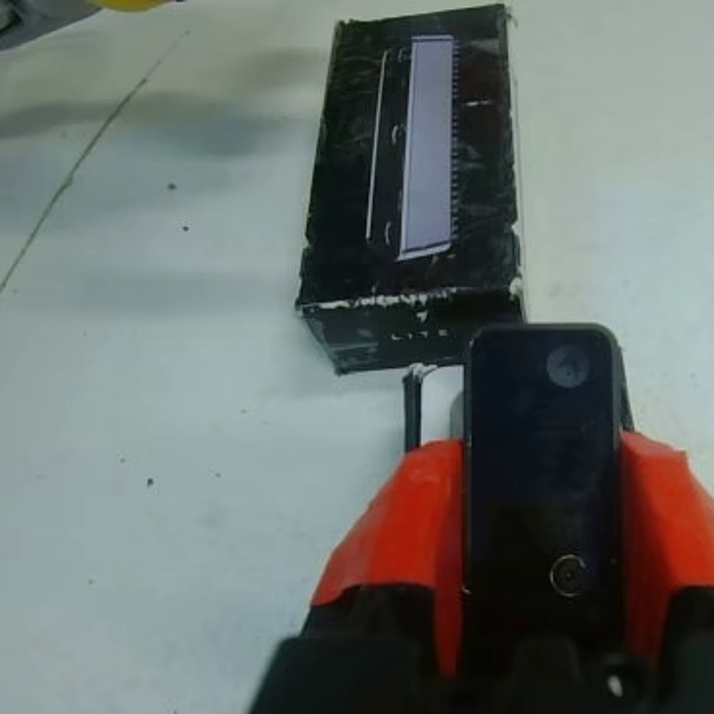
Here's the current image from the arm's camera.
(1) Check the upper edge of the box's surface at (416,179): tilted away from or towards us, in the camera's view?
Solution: Away from us.
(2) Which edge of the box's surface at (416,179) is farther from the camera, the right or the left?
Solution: The left edge.
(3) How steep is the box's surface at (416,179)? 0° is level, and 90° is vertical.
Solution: 1°.
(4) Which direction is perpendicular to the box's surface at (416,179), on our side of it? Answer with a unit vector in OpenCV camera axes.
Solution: [-0.32, -0.59, -0.75]
